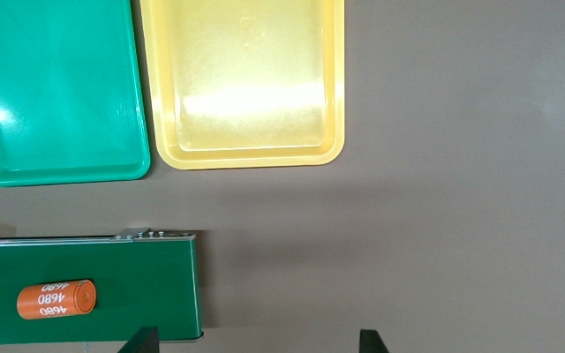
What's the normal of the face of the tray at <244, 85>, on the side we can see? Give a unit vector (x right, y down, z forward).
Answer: [0.01, 0.11, -0.99]
